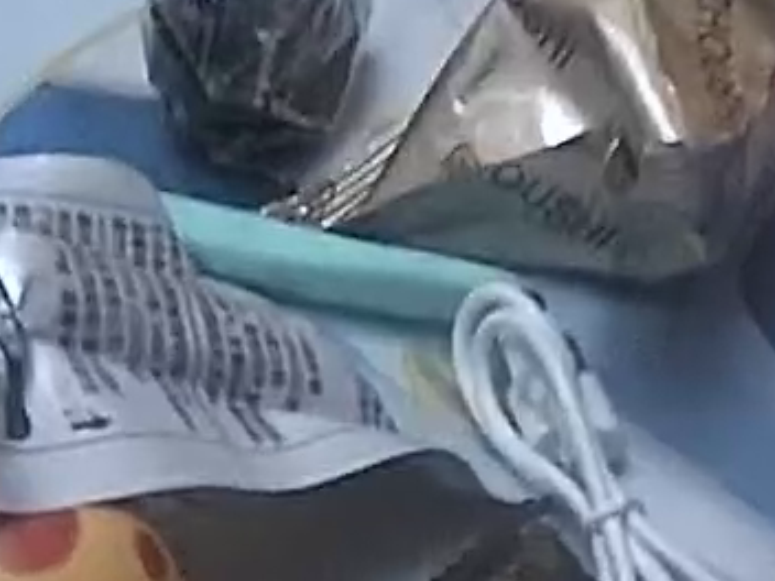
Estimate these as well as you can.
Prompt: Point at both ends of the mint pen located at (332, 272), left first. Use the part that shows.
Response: (156, 230) and (509, 314)

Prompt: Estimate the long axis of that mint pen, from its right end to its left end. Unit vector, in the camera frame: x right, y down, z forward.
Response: (-0.94, -0.22, 0.27)

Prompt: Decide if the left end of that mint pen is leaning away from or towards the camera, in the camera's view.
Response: Away from the camera.

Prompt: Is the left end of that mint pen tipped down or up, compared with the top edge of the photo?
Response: Up.

